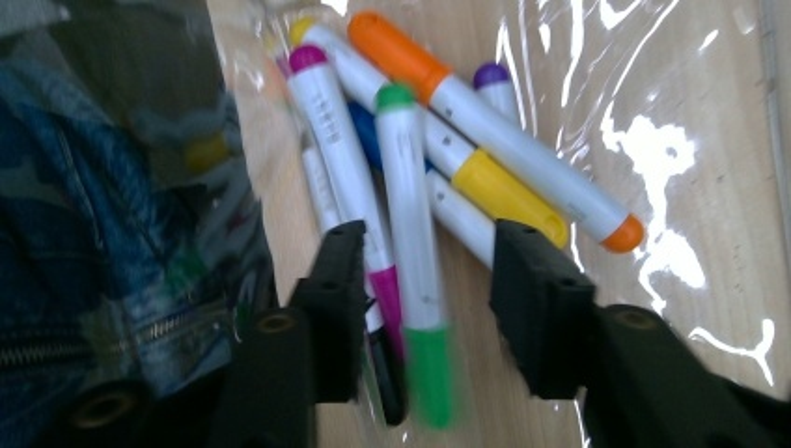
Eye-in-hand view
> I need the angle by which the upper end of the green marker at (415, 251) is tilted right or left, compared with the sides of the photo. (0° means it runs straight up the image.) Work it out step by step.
Ends: upper (395, 83); lower (437, 429)
Result: 7° left.
